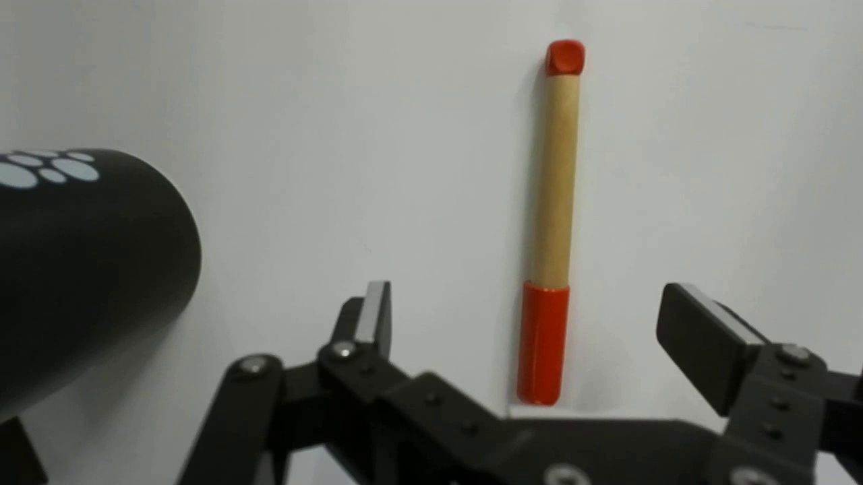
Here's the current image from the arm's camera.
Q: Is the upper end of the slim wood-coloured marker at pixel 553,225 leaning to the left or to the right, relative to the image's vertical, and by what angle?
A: Right by 5 degrees.
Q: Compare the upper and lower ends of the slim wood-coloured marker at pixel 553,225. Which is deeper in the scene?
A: Lower.
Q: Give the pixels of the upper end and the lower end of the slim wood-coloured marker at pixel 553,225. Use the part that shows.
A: 568,39 and 538,404
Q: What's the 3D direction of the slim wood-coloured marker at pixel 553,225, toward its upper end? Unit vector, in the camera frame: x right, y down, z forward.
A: x=0.04, y=-0.98, z=-0.19
